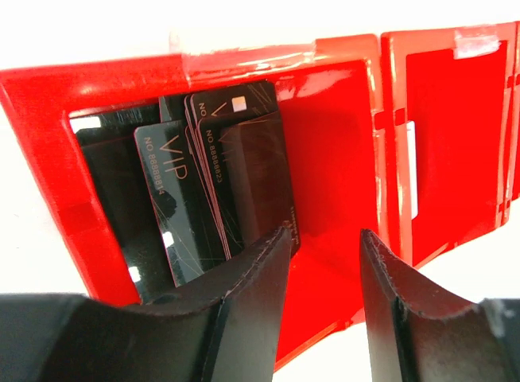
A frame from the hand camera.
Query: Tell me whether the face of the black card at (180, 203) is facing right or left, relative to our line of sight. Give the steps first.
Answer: Normal (right, down, forward): x=0.48, y=0.19, z=-0.85
Result: right
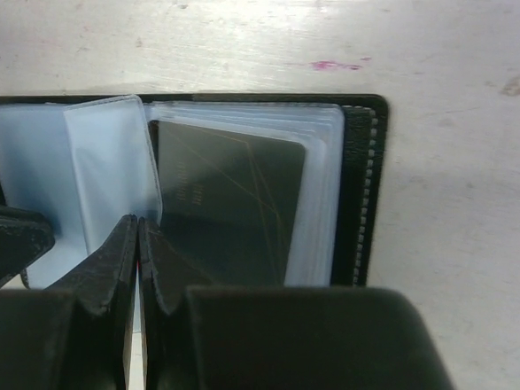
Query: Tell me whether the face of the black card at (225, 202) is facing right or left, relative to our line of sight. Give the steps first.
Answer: Normal (right, down, forward): x=-0.19, y=0.34, z=-0.92
Result: left
